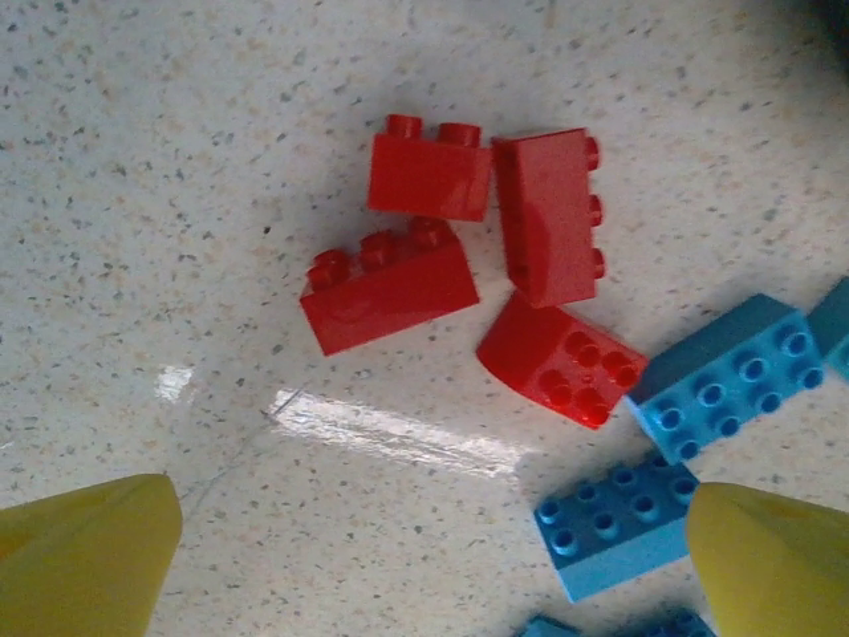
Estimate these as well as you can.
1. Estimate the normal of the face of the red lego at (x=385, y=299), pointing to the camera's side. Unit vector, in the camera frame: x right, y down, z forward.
[0.07, 0.35, -0.93]
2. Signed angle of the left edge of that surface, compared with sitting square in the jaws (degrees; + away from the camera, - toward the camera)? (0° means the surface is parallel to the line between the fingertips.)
-5
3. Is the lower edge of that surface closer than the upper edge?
nope
